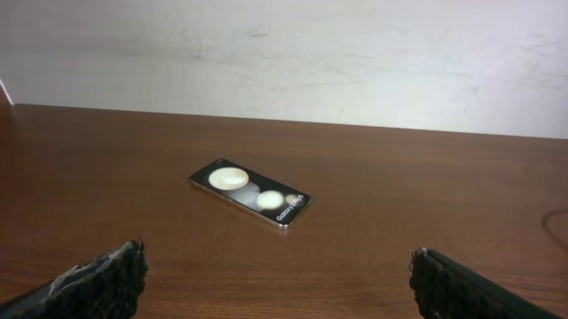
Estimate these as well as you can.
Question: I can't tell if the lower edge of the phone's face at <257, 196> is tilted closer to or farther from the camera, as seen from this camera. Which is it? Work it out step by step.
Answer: Normal (right, down, forward): [0.05, -0.84, -0.55]
Result: Closer to the camera.

